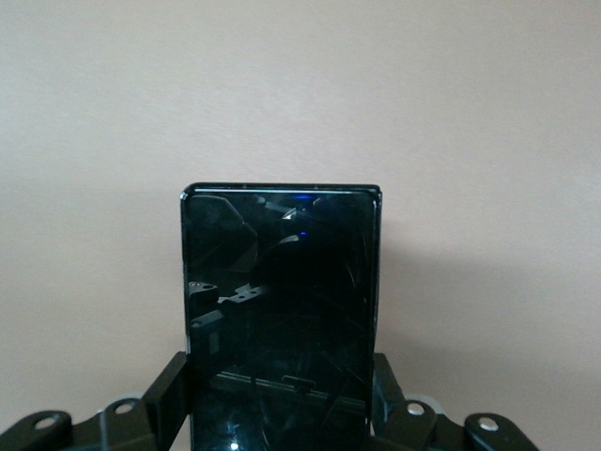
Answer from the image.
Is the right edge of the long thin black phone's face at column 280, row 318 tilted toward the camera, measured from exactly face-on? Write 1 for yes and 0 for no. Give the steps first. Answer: Normal (right, down, forward): [-0.09, 0.12, -0.99]
Result: 1
